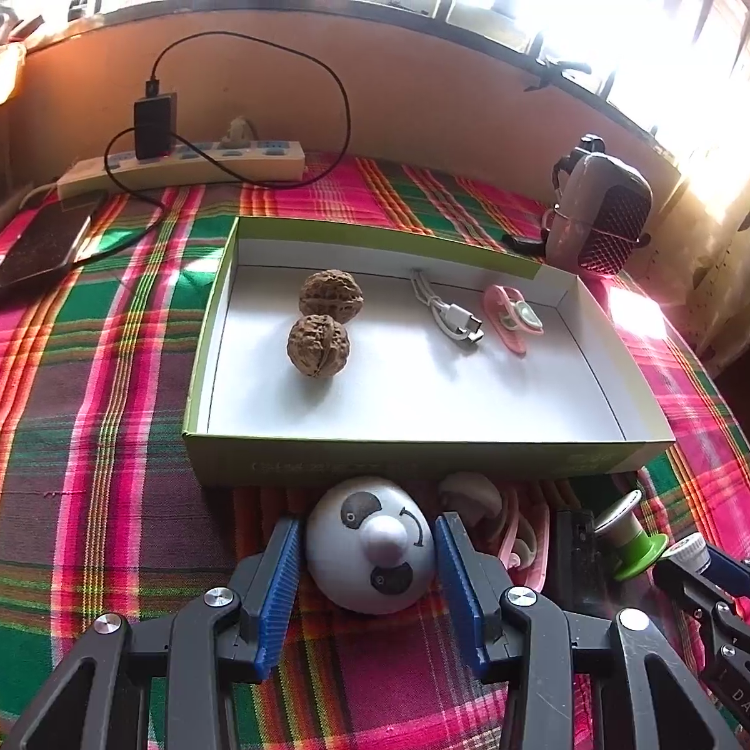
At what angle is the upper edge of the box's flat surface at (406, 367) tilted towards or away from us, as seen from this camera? Away by 43°
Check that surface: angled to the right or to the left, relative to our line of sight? Right
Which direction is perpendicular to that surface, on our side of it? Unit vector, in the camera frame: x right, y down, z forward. [0.24, -0.64, -0.73]
